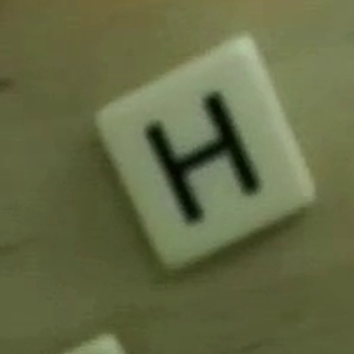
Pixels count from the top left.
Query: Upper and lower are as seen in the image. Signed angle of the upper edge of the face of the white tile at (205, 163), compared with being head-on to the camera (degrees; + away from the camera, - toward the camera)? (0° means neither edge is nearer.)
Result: -7
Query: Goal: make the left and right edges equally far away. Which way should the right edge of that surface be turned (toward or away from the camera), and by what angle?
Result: turn it away from the camera by 3°
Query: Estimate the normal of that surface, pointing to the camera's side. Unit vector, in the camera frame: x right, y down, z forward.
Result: [-0.08, 0.12, -0.99]
